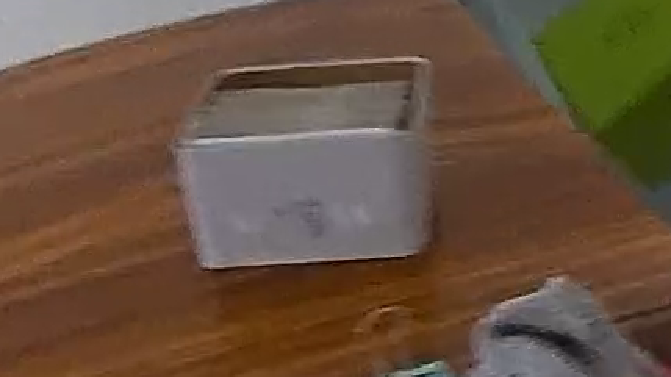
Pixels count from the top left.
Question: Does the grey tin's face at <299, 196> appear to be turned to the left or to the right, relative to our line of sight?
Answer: Left.

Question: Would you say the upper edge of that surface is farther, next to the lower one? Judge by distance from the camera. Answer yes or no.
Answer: No.

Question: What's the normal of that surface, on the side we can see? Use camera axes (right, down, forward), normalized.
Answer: x=-0.14, y=0.48, z=-0.87

